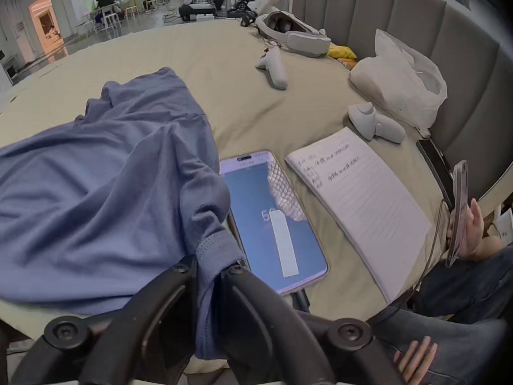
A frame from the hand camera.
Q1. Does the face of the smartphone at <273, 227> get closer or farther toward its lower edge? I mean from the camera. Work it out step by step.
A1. Normal (right, down, forward): (0.16, -0.50, -0.85)
Result: Closer

